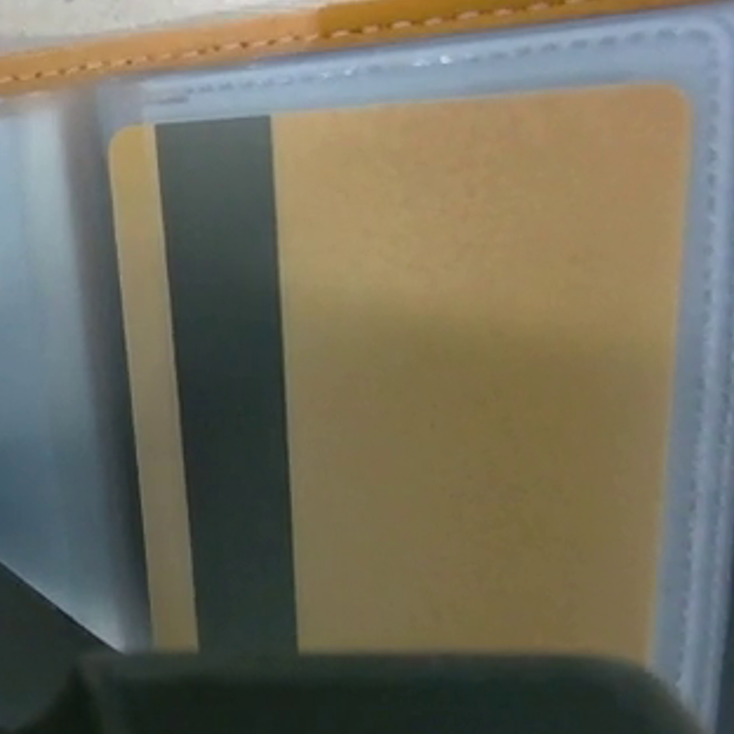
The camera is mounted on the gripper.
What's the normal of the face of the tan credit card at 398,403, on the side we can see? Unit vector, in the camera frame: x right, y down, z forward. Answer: (-0.20, 0.32, -0.93)
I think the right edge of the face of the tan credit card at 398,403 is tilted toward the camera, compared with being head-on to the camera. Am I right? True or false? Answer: true
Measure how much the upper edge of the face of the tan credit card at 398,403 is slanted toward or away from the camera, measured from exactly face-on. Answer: 21° toward
